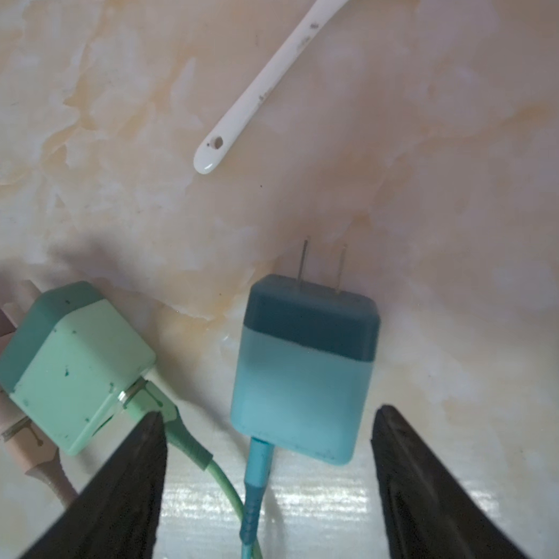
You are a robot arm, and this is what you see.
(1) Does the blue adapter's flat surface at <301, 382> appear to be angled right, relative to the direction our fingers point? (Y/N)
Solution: N
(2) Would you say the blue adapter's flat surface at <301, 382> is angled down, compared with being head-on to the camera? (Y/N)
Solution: Y
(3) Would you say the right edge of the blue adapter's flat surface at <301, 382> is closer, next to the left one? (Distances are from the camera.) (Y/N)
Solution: Y
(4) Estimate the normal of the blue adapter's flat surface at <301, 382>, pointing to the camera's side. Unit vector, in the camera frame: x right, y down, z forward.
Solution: [-0.20, 0.18, -0.96]
